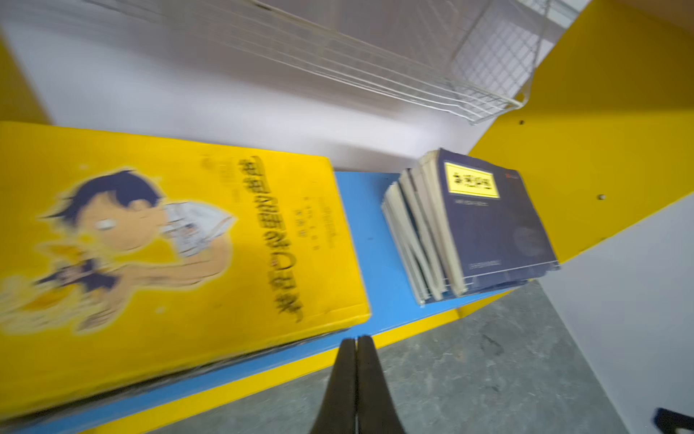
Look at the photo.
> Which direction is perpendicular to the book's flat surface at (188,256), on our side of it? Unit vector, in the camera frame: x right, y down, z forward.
(0.38, -0.50, -0.78)
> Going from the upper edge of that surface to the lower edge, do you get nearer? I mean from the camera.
Yes.
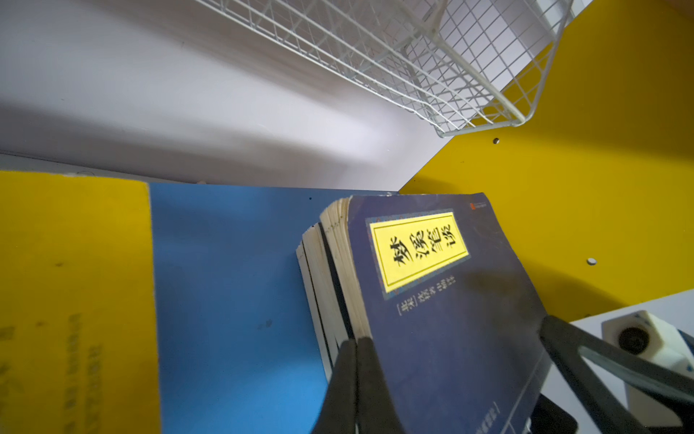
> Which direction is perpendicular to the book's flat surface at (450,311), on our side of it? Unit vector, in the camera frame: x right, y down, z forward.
(0.59, -0.40, -0.70)
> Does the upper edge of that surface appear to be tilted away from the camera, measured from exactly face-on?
Yes.
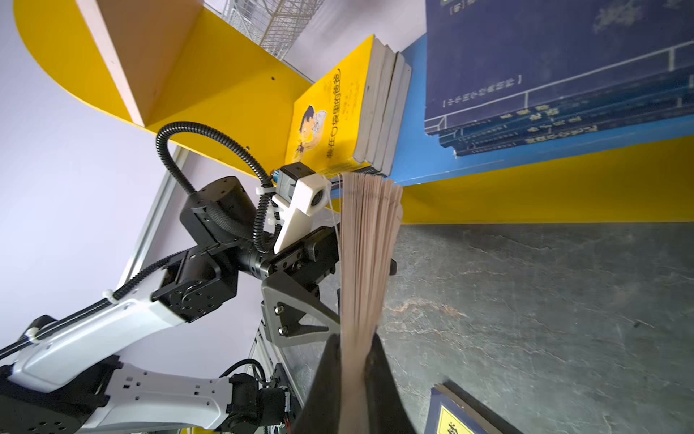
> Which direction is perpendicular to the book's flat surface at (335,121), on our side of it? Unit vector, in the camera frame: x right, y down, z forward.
(-0.80, -0.20, -0.56)
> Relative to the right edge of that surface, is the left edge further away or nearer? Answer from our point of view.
Further away.
